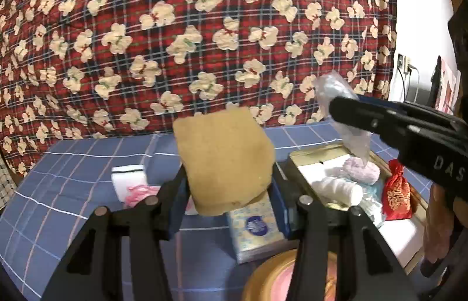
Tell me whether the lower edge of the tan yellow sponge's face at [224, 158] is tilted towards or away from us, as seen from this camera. Towards
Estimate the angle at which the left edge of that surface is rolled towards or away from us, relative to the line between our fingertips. Towards by 10°
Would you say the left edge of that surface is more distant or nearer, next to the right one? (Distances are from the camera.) Nearer
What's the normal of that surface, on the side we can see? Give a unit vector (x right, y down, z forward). [0.22, -0.48, -0.85]
